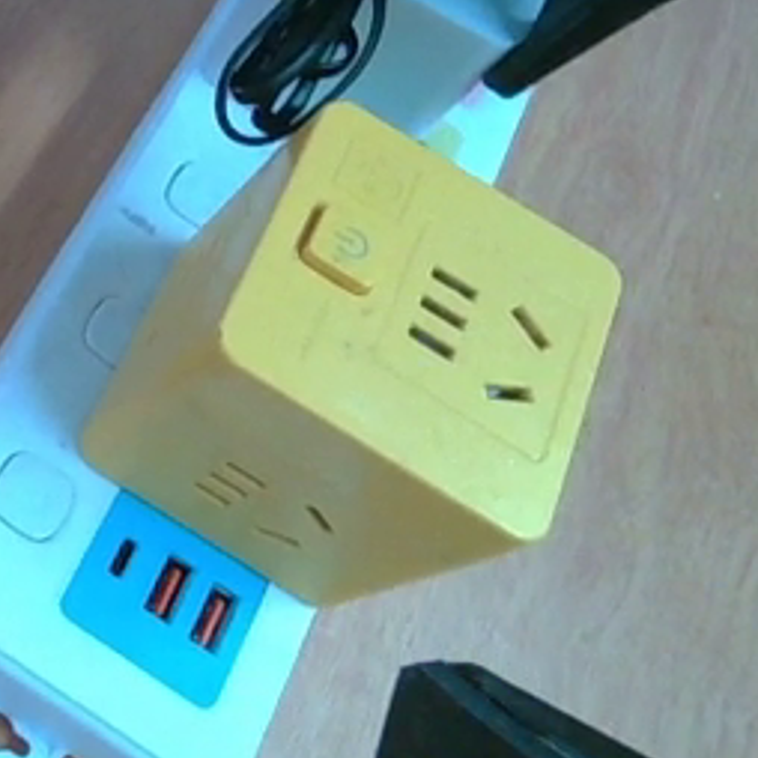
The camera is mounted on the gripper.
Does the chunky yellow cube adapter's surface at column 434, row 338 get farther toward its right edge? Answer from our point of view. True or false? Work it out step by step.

Normal (right, down, forward): x=0.55, y=-0.34, z=-0.76
Result: True.

